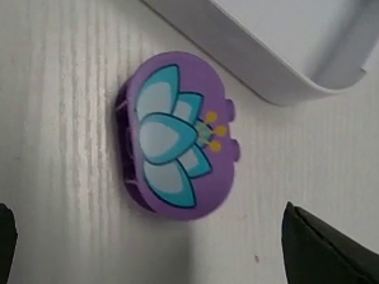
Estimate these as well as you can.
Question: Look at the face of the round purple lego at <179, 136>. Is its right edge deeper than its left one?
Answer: Yes.

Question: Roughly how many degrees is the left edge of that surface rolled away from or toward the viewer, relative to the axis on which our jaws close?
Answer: Toward by 14°.

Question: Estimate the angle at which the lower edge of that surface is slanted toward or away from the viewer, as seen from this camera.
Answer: Toward by 4°.

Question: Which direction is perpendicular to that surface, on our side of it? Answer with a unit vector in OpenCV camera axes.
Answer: (0.28, -0.05, -0.96)

